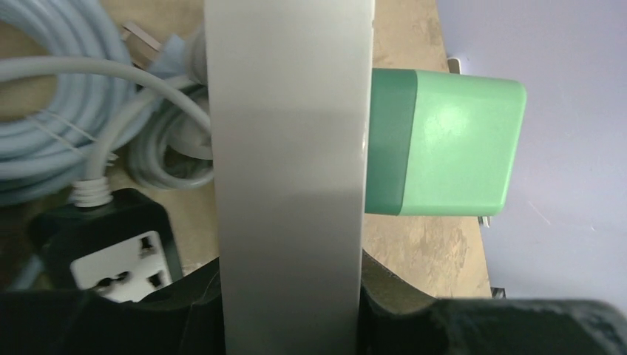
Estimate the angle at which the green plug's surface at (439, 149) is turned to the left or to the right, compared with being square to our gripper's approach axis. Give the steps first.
Normal (right, down, forward): x=0.06, y=0.21, z=-0.98
Fingers: x=0.01, y=-0.73, z=0.68
Result: right by 5°
